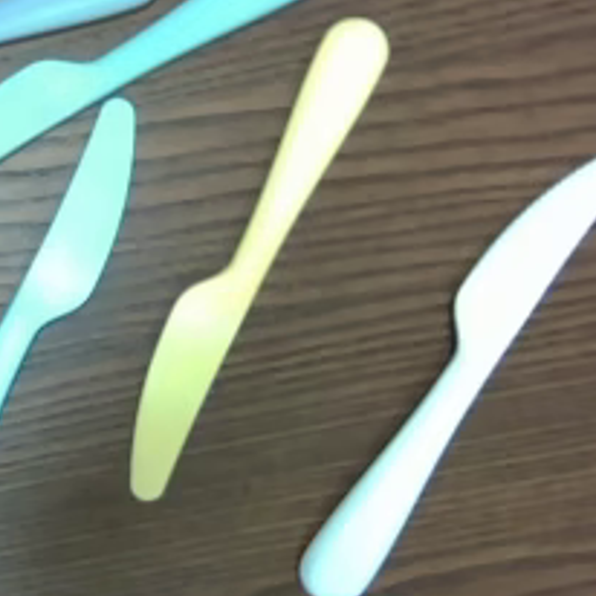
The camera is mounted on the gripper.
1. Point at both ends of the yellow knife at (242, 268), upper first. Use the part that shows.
(376, 24) and (122, 487)
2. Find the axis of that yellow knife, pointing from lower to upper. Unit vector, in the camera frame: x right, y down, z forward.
[0.45, -0.88, 0.16]
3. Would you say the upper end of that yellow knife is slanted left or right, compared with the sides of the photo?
Right
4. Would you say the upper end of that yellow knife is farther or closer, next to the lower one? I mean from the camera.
Farther
